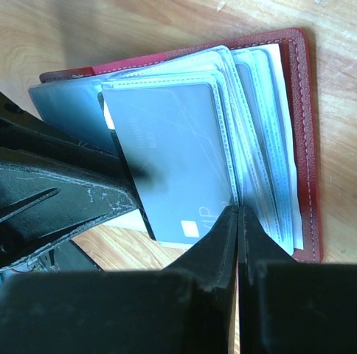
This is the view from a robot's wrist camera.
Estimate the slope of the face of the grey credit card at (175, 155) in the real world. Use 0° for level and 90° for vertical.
17 deg.
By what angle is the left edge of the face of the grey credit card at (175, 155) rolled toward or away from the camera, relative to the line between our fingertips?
19 deg away.
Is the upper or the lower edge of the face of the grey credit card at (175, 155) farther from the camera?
Lower.
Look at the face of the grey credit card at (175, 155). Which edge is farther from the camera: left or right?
Left.
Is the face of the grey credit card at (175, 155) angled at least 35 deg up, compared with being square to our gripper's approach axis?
No.
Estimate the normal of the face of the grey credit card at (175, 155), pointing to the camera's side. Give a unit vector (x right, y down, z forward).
x=-0.47, y=0.48, z=-0.74
